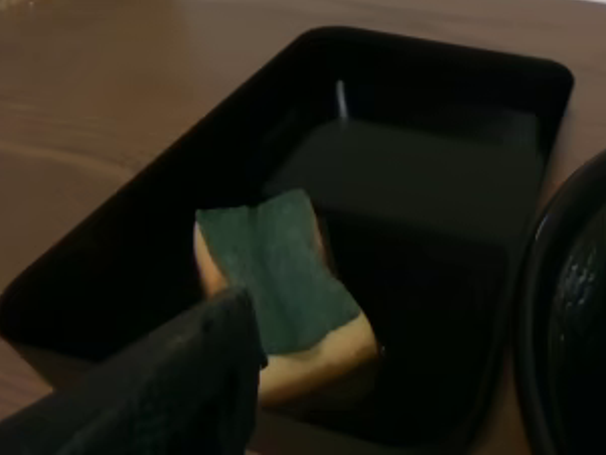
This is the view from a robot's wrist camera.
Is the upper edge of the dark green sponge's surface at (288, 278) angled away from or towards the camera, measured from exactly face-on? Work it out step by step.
Normal (right, down, forward): (-0.16, -0.68, -0.71)
Result: away
